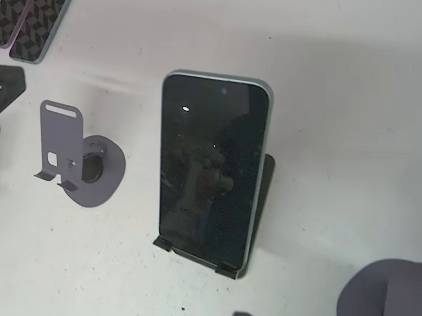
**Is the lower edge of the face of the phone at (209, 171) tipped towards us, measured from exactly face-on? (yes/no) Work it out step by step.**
Normal (right, down, forward): [-0.30, 0.47, -0.83]
Result: No.

